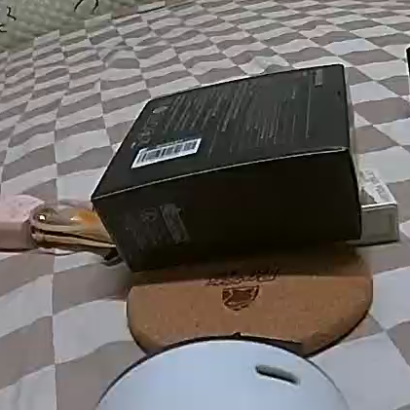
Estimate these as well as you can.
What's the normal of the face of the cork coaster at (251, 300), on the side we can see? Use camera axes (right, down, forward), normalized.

(-0.21, -0.87, -0.45)

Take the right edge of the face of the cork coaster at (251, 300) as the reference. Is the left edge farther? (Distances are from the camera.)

yes

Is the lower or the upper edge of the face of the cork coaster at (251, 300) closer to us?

lower

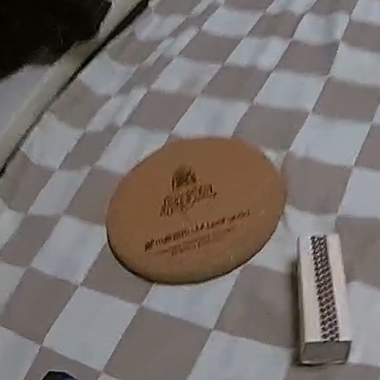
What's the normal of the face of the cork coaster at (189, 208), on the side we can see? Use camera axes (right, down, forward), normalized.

(-0.24, -0.65, -0.72)

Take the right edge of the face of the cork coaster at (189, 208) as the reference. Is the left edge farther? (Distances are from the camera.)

yes

